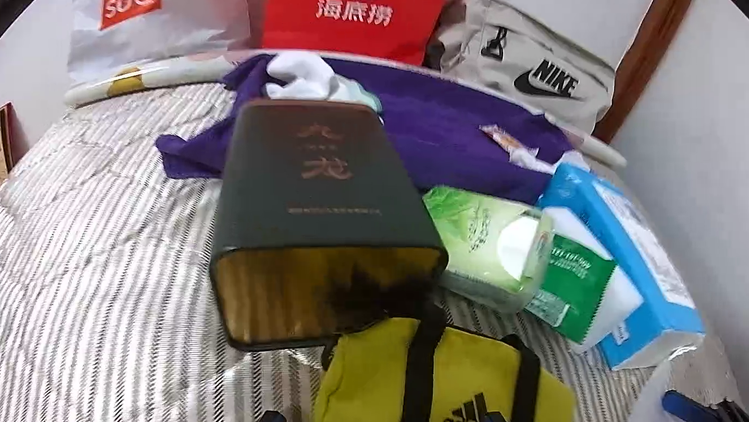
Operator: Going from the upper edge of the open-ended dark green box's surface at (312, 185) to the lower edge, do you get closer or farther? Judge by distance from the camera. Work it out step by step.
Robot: Normal (right, down, forward): x=0.22, y=-0.75, z=-0.62
Result: Closer.
